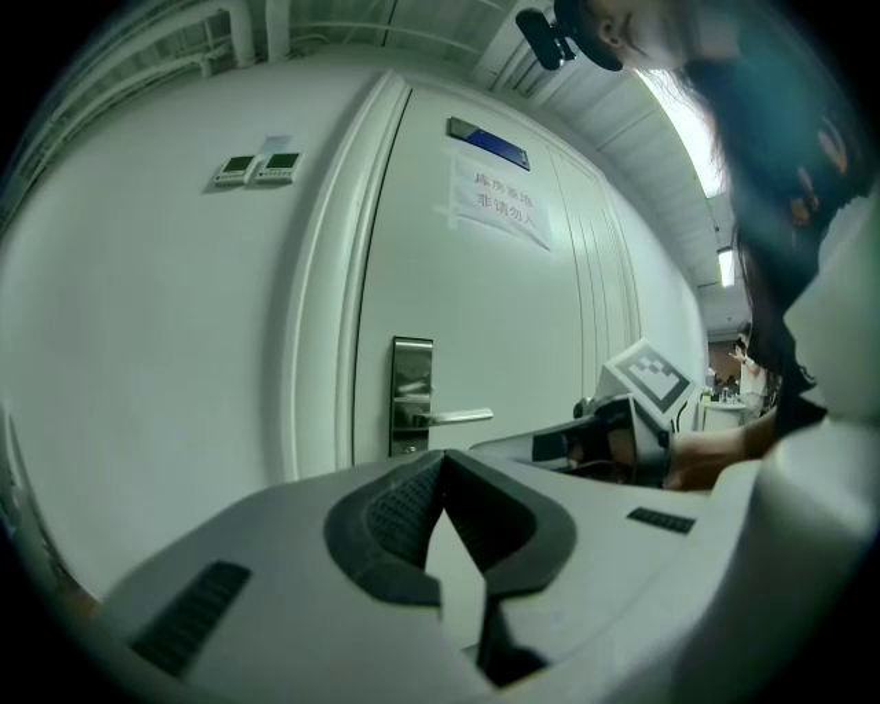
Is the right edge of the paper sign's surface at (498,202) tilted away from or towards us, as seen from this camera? Away from us.
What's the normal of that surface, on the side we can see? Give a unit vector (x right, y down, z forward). x=0.34, y=-0.05, z=-0.94
